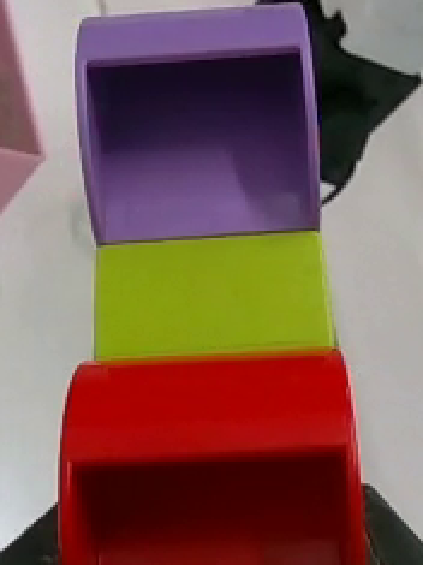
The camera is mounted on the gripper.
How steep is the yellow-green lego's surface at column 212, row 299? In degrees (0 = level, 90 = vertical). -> 39 degrees.
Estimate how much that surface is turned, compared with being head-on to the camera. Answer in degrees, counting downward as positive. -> -25
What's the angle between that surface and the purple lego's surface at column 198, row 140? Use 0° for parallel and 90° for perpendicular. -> 20 degrees.
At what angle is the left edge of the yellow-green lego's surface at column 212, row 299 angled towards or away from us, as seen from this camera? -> 3 degrees away.
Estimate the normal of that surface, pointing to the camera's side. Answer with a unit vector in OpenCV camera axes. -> x=-0.05, y=-0.44, z=-0.90
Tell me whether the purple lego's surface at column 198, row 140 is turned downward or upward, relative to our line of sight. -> Up.
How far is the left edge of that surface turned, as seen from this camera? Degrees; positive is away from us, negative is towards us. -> 5
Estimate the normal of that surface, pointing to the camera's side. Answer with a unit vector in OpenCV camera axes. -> x=-0.07, y=-0.11, z=-0.99
